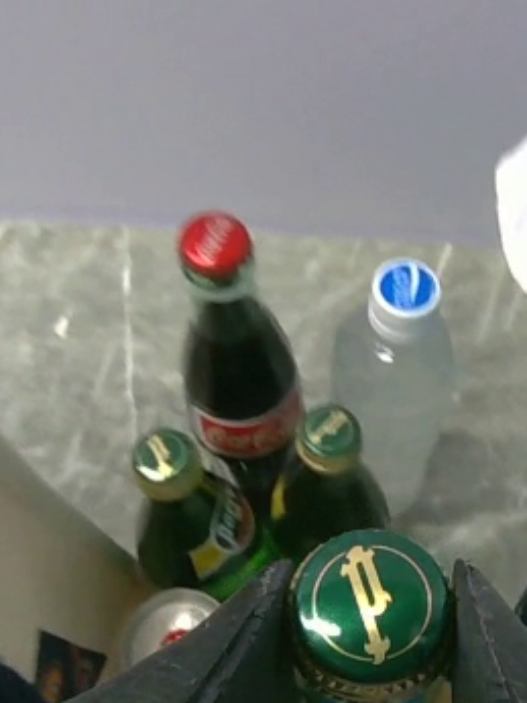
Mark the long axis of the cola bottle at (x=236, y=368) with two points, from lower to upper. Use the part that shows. (x=261, y=516) and (x=211, y=212)
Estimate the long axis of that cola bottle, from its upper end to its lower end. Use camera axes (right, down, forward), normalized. x=0.07, y=0.65, z=0.76
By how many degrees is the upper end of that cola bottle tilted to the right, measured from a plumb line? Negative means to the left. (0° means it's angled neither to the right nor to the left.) 1
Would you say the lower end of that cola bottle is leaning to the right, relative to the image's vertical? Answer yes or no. Yes.
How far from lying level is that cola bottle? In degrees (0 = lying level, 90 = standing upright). 81°.
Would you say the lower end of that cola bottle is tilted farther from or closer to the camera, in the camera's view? Farther from the camera.
